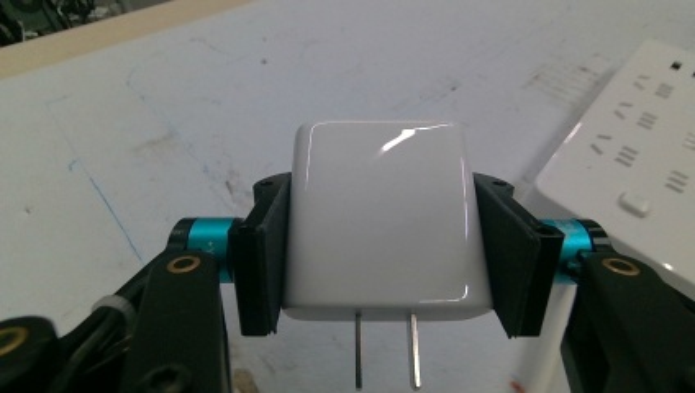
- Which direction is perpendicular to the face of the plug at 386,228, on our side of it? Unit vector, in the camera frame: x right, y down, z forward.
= [-0.03, -0.41, -0.91]
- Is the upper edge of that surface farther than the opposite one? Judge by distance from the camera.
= Yep.
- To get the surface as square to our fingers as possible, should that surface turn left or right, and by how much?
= Turn it 3 degrees right.
